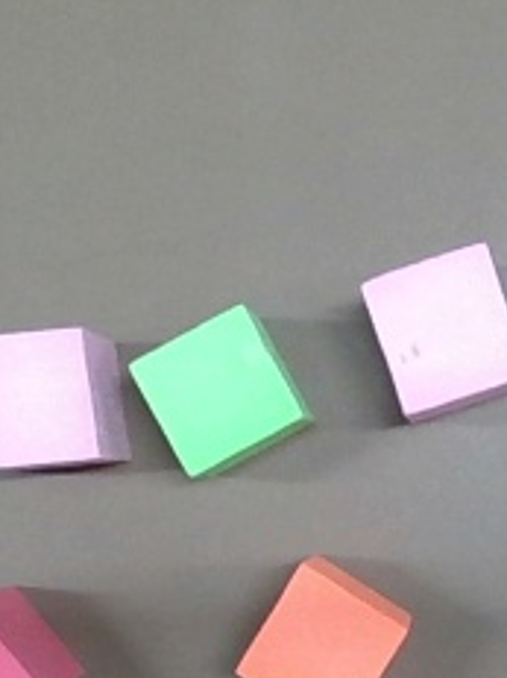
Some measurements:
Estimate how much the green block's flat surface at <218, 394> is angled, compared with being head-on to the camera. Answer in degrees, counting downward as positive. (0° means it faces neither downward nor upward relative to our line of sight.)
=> -4
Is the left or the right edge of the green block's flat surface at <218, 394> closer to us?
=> right
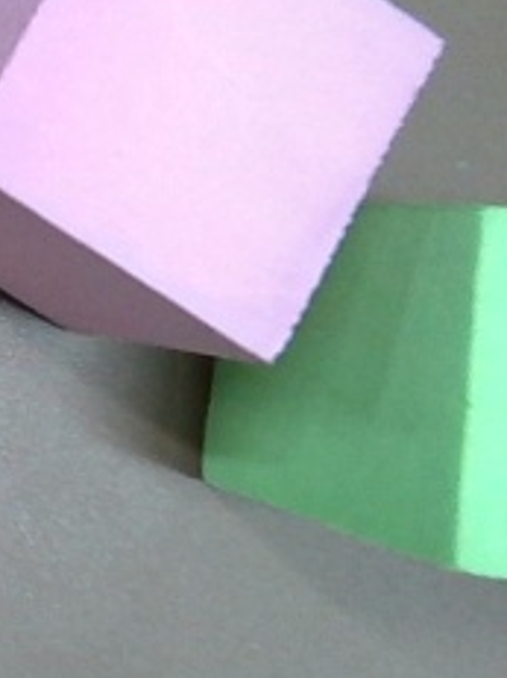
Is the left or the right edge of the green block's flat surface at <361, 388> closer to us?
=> right
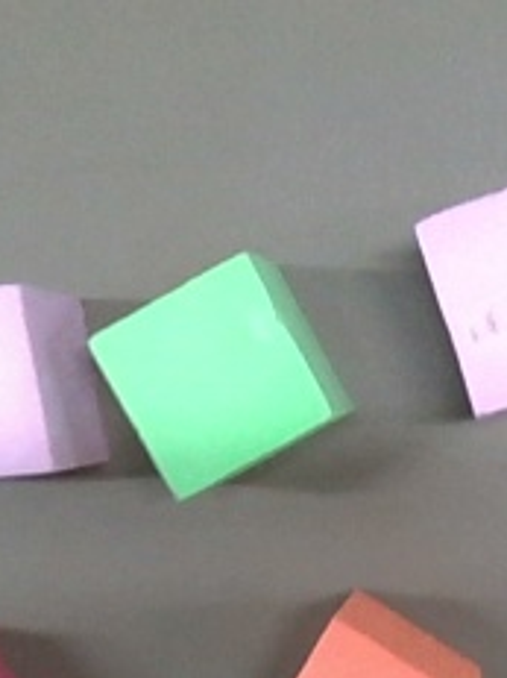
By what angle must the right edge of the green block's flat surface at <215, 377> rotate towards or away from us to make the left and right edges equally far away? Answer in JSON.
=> {"turn": "away", "degrees": 15}
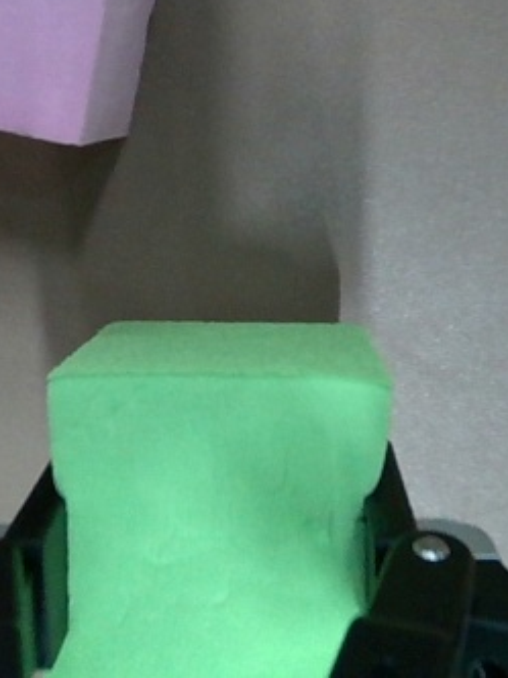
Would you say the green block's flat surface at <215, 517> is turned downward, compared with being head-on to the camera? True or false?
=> true
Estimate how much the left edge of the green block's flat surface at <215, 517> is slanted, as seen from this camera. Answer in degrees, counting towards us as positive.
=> -3
